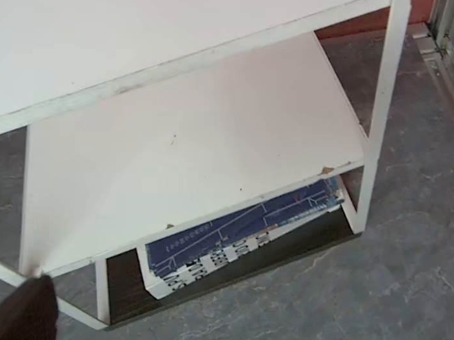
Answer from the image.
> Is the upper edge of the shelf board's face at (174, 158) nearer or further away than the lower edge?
Further away
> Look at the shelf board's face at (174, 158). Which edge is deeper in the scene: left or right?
Left
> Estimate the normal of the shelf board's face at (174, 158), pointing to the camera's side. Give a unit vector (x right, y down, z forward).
[-0.16, -0.44, -0.88]
